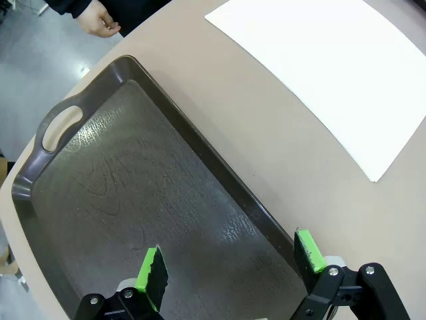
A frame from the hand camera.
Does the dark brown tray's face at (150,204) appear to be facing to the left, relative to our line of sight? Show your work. Normal (right, down, forward): (-0.17, -0.16, -0.97)
Result: Yes.
